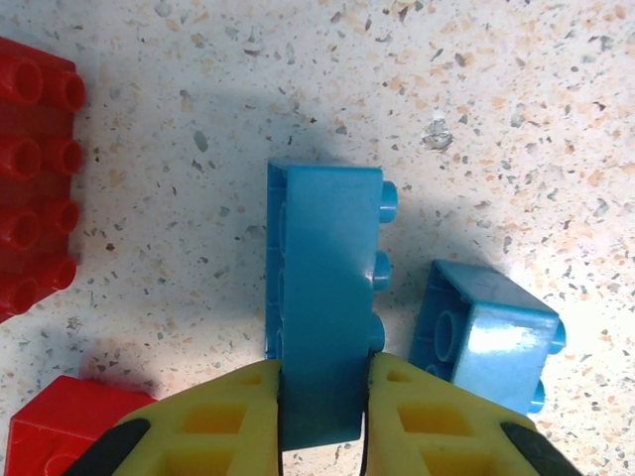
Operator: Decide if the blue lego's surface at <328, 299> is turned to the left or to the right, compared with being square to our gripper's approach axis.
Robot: To the right
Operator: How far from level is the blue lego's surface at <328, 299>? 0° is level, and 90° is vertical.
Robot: 10 degrees
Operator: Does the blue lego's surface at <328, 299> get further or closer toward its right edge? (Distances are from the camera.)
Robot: Further
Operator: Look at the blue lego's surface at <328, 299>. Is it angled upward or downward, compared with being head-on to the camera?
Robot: Downward
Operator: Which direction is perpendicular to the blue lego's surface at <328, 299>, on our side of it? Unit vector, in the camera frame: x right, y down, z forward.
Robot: (0.16, 0.25, -0.95)
